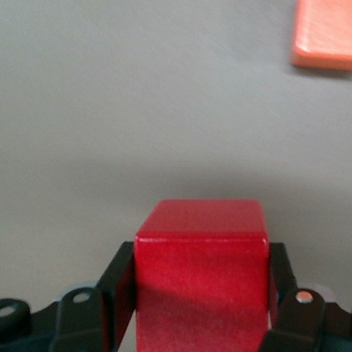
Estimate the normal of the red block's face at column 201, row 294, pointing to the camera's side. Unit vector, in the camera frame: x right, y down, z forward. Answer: (-0.16, 0.20, -0.97)
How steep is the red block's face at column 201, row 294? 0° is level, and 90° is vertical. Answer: 4 degrees
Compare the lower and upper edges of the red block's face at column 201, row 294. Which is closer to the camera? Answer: upper
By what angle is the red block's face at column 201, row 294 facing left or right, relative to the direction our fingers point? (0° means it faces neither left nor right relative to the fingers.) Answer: left by 2 degrees
